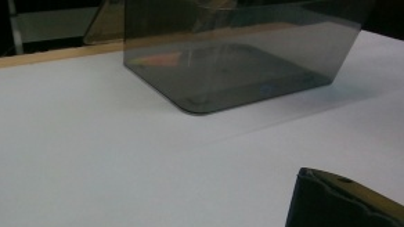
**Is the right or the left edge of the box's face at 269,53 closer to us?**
The left edge.

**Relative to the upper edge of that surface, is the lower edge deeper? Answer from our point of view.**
Yes.

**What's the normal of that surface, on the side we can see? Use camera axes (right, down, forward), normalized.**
(0.61, 0.47, -0.64)

